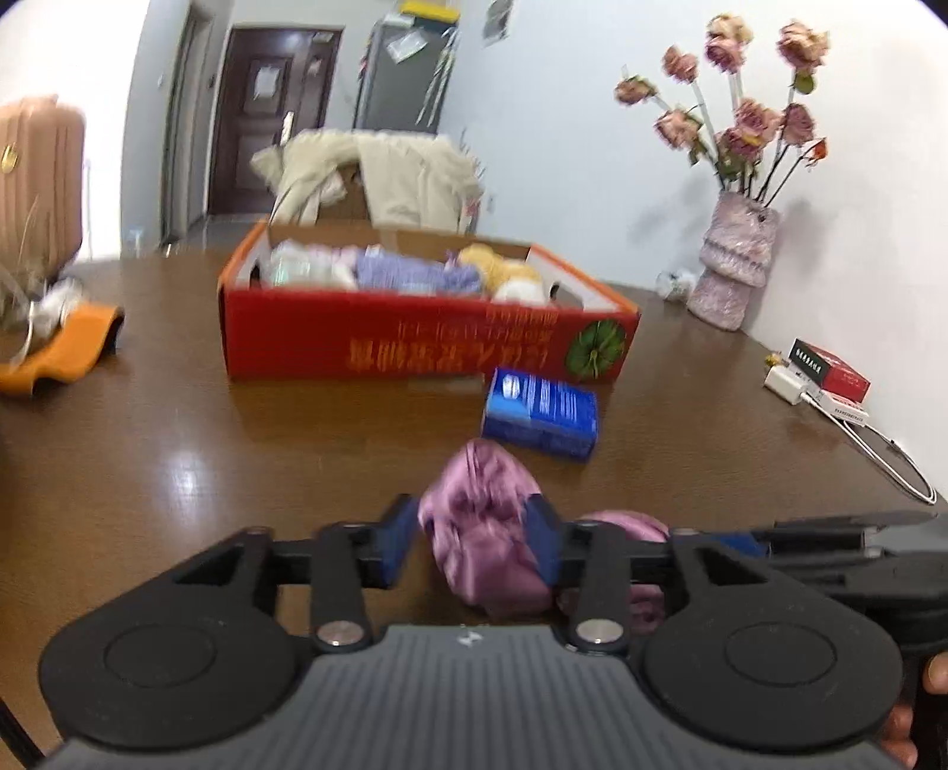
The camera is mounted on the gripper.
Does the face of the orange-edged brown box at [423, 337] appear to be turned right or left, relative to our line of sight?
right

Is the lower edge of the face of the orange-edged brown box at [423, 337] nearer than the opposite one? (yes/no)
no

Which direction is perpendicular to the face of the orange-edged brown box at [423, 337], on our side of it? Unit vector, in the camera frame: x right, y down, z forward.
x=0.30, y=0.57, z=-0.77

